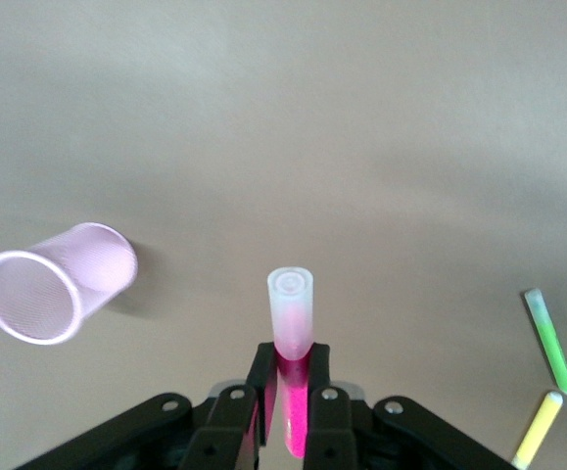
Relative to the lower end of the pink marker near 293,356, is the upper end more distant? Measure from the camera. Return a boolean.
False
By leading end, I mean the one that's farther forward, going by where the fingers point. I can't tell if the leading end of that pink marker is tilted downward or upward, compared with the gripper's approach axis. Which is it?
Downward.
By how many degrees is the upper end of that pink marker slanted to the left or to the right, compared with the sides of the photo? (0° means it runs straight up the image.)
1 degree to the left.
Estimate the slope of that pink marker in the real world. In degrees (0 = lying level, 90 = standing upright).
12 degrees.
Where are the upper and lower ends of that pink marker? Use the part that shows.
292,267 and 295,458
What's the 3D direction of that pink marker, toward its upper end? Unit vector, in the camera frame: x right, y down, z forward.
(-0.02, -0.87, -0.49)
